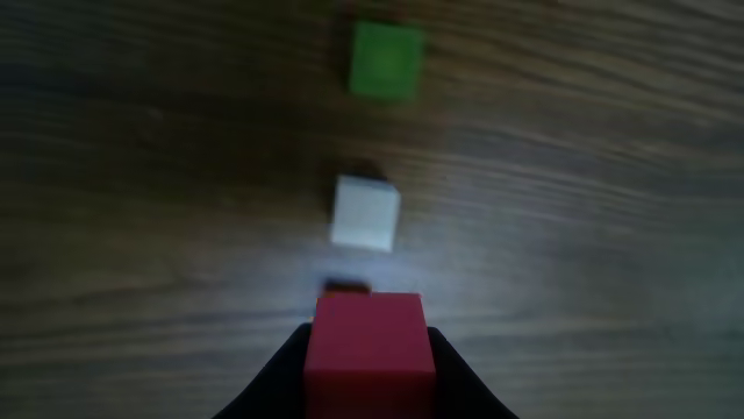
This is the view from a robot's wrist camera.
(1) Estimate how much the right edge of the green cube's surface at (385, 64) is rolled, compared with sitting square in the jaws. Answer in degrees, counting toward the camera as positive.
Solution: -9
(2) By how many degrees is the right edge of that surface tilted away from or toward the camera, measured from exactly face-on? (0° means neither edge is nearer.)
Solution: away by 8°
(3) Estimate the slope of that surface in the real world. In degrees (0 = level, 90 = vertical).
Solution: 1°
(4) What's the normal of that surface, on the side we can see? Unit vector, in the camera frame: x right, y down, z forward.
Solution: [0.10, 0.20, -0.97]
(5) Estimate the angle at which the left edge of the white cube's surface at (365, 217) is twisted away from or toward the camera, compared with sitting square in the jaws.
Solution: toward by 7°
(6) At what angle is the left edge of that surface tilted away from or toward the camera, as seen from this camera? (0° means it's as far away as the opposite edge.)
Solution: toward by 4°
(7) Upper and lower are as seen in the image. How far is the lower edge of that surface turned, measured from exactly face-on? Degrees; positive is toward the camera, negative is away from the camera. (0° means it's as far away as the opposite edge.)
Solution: -18
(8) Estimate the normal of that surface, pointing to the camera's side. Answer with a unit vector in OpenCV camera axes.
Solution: [0.08, 0.30, -0.95]
